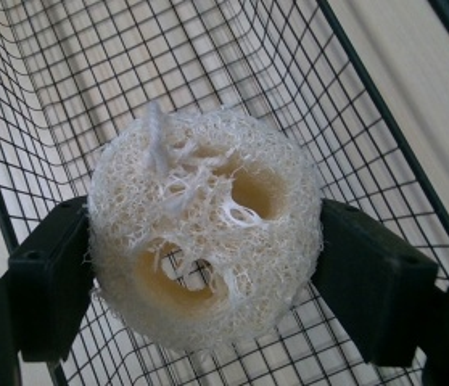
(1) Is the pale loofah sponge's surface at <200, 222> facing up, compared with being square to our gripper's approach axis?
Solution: yes
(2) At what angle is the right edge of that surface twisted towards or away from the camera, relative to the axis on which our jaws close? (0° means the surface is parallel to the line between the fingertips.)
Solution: away by 1 deg
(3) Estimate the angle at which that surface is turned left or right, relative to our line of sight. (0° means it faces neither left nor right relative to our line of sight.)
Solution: right by 6 deg
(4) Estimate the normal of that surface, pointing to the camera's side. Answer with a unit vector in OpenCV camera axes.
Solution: [0.17, 0.01, -0.98]
